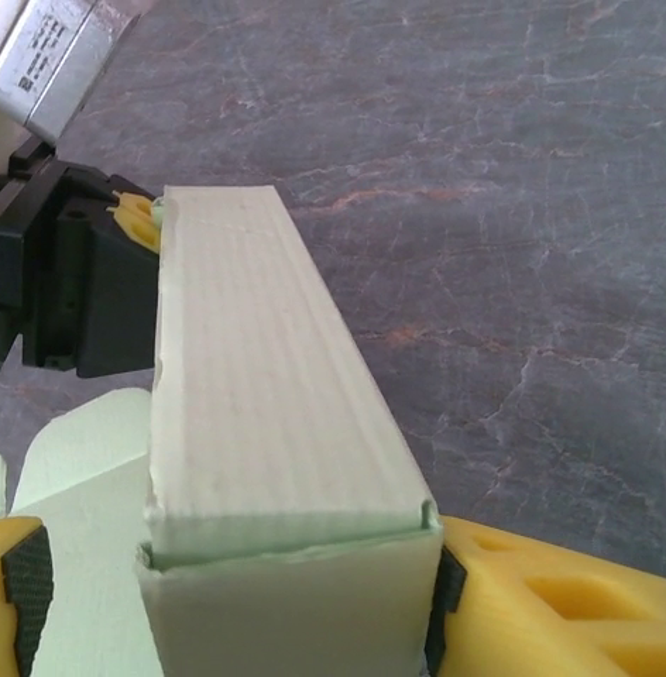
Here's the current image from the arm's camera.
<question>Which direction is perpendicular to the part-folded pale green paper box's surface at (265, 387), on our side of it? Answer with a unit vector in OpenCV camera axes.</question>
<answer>(0.13, -0.84, -0.52)</answer>
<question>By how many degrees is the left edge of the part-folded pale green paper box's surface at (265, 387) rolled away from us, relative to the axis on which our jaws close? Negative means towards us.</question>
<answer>-2</answer>
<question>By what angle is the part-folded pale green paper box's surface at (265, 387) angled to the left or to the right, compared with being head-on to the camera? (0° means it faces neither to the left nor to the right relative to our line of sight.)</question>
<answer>7 deg right</answer>
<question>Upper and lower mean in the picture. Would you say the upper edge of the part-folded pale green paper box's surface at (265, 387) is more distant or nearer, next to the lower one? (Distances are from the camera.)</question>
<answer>more distant</answer>
